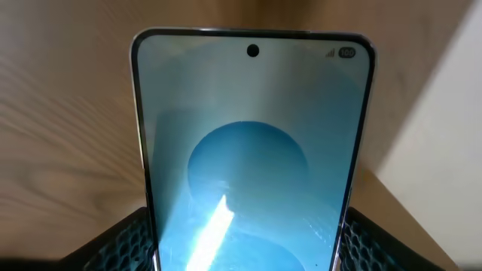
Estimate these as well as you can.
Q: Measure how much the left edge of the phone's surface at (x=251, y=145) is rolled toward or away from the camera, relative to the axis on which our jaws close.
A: 2° away
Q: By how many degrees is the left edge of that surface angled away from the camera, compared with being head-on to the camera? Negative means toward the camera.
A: 1
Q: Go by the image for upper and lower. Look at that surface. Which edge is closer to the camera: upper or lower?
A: Upper
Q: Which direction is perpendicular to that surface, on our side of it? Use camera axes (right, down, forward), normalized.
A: [-0.05, 0.31, -0.95]
